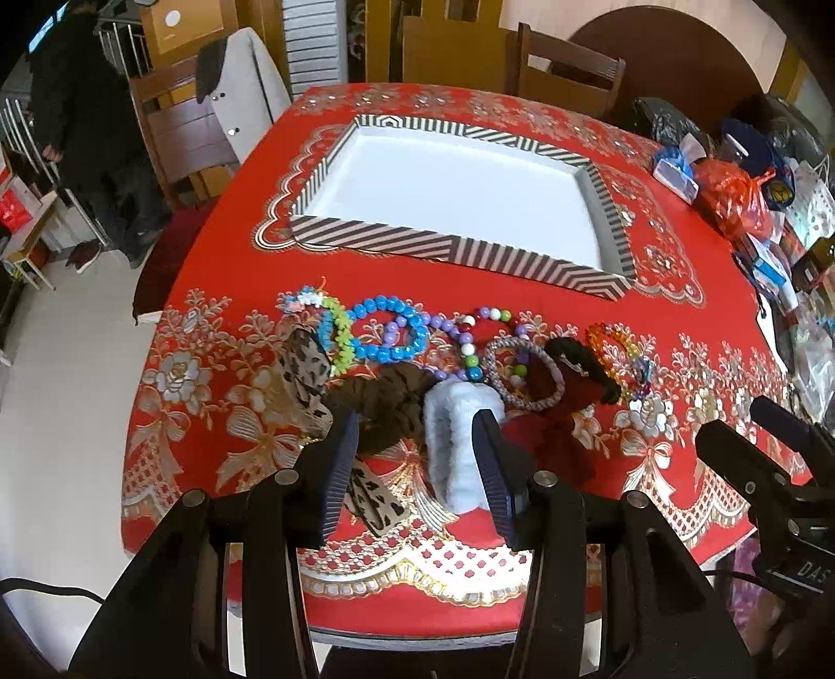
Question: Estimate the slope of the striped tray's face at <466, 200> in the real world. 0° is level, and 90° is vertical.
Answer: 1°

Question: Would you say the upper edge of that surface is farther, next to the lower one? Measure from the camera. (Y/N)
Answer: Y

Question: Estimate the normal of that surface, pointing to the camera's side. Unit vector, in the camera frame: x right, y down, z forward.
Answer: (0.06, -0.44, -0.90)

